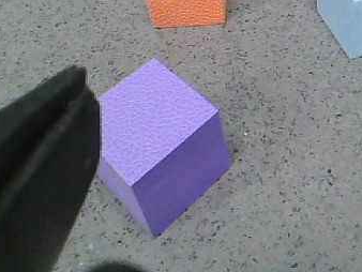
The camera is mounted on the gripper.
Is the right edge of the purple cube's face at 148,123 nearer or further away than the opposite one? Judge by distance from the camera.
nearer

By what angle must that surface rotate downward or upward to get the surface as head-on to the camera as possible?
turn it 36° downward

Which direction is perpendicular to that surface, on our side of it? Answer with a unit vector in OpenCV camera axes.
[-0.17, -0.55, -0.82]

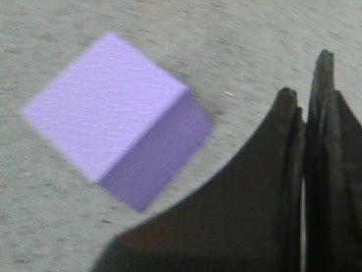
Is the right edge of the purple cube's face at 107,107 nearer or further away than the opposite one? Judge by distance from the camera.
nearer

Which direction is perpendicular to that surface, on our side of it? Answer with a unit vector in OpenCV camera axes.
[-0.29, -0.35, -0.89]

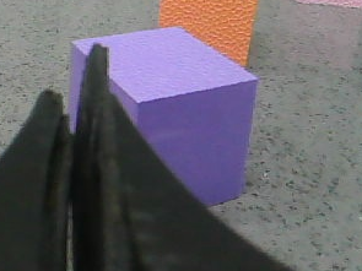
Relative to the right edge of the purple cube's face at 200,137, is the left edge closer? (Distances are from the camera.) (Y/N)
Y

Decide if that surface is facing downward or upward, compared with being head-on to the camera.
downward

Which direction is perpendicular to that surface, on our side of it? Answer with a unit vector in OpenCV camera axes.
[0.57, 0.47, -0.67]

